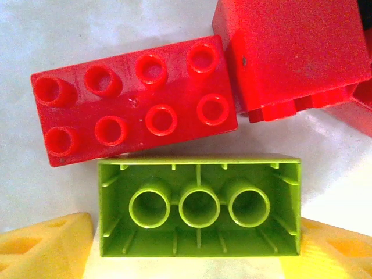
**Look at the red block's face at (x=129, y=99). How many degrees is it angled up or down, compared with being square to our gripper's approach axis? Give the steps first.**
Normal (right, down, forward): x=-0.01, y=0.01, z=-1.00
Fingers: x=-0.01, y=-0.43, z=0.90
Result: up by 25°

